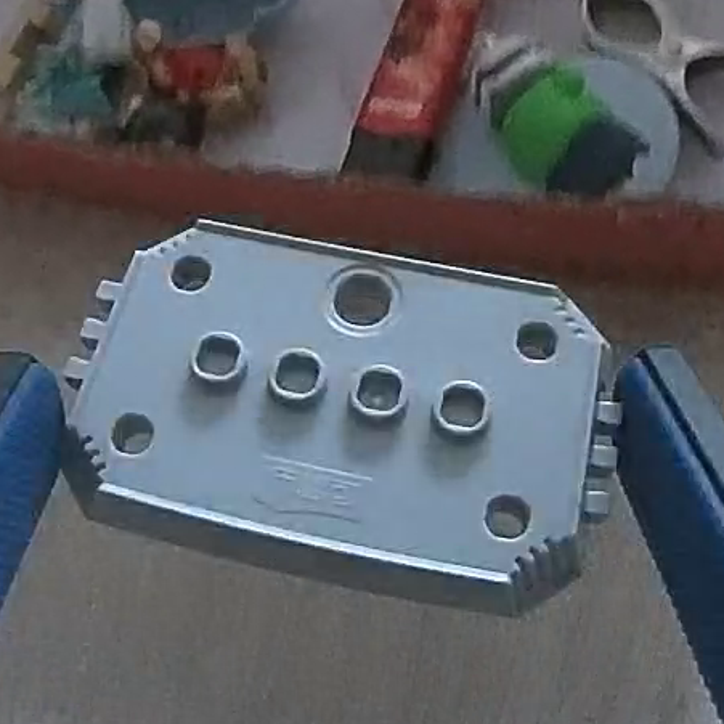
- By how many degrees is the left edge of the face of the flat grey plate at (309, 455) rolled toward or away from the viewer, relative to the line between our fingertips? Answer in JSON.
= {"direction": "away", "degrees": 2}
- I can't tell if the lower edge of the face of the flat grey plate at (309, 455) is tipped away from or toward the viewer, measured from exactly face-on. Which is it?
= toward
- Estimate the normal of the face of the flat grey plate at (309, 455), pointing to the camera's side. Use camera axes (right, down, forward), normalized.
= [-0.01, -0.41, -0.91]
